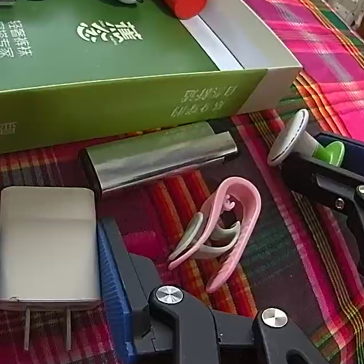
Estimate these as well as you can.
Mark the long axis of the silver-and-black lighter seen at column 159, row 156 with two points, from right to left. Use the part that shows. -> column 233, row 135 and column 84, row 175
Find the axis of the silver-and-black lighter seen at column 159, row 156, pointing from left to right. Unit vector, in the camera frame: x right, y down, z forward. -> [0.79, -0.24, 0.56]
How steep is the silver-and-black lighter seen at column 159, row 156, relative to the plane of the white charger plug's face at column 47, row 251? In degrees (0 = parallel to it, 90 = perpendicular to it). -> 3°.
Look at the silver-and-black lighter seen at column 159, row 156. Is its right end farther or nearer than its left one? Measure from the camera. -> Farther.
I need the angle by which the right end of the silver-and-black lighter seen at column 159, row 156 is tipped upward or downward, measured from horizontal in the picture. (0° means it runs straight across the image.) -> 15° up.
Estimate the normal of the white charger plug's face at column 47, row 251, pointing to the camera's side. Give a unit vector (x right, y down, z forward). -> [0.39, -0.41, -0.82]
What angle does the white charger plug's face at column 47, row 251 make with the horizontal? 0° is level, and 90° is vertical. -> 5°.
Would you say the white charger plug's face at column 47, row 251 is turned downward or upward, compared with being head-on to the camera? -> Up.
